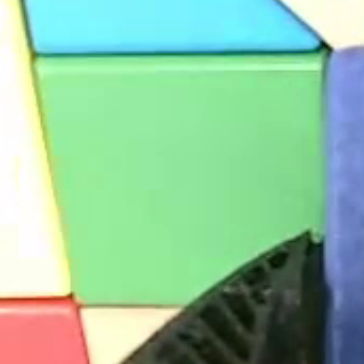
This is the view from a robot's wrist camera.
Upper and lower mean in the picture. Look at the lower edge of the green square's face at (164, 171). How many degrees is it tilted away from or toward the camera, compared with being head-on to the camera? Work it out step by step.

Normal (right, down, forward): x=-0.18, y=0.44, z=-0.88
Result: away by 26 deg

